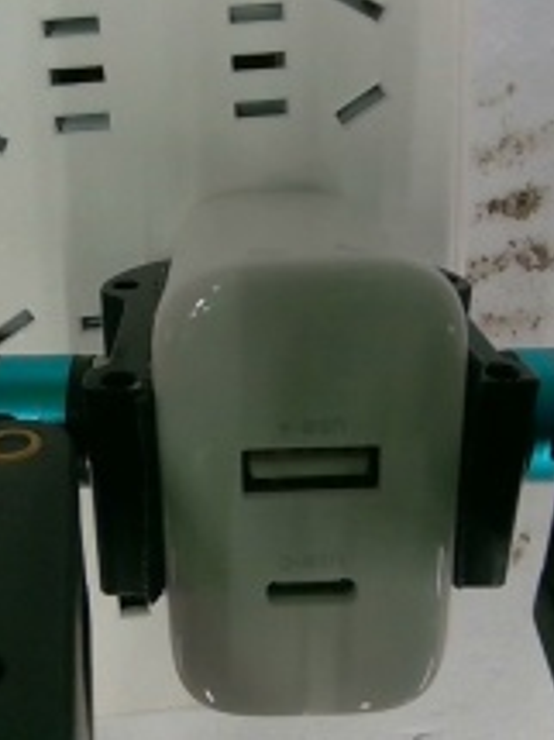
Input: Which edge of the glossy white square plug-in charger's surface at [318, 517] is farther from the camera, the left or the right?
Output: The right edge
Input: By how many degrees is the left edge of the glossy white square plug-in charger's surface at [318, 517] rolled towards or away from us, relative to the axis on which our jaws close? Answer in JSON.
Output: {"direction": "towards", "degrees": 1}
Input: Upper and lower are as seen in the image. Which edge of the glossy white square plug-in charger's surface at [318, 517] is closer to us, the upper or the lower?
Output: The upper edge
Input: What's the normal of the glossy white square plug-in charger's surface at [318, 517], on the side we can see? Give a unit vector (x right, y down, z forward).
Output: (0.12, 0.34, -0.93)
